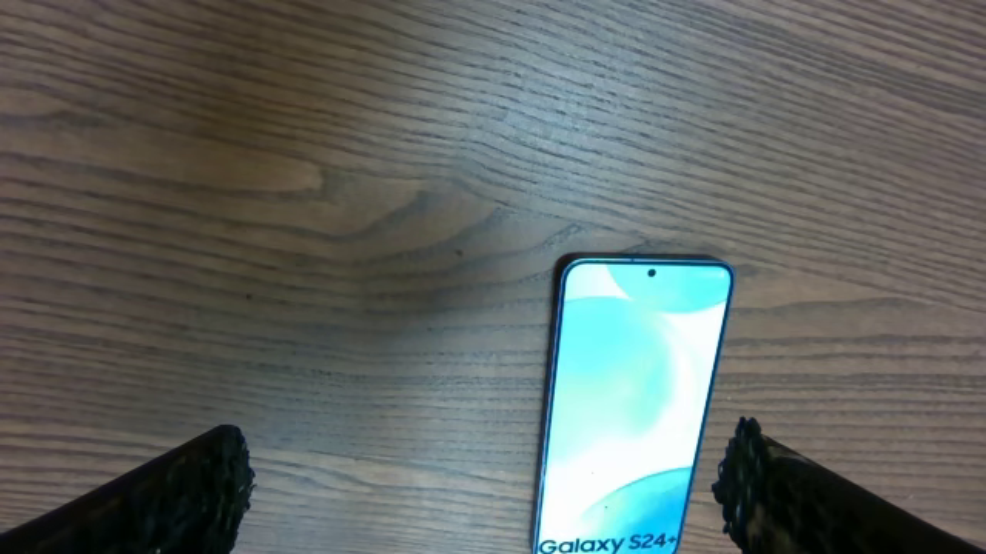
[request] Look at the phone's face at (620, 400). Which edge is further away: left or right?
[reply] The right edge.
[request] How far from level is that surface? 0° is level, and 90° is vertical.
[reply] 1°.
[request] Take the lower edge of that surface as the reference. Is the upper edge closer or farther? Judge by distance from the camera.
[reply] Closer.
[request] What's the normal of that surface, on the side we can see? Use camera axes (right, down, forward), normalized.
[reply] [0.11, 0.29, -0.95]
